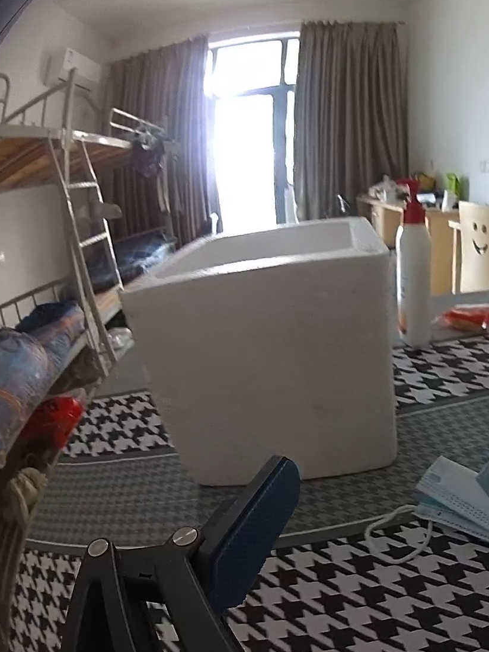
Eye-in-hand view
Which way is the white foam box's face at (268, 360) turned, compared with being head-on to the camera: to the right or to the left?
Left.
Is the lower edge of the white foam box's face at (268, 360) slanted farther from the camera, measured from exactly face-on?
Yep.
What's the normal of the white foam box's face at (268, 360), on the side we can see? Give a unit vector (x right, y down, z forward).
x=-0.19, y=0.40, z=-0.90
